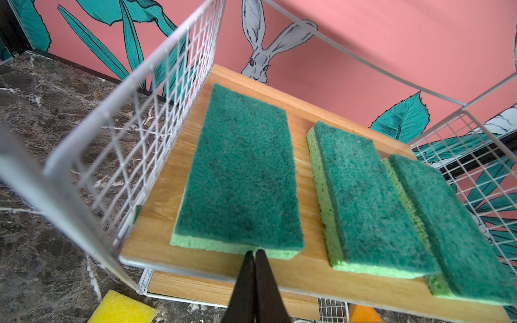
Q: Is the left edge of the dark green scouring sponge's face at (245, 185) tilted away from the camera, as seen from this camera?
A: no
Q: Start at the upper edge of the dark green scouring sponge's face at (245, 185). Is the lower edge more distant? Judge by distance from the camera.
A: no
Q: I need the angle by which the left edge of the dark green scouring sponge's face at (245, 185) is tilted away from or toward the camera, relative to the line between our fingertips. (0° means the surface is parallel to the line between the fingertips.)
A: toward by 16°
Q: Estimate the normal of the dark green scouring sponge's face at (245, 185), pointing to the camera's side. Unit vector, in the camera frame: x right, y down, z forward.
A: [0.30, -0.58, -0.76]
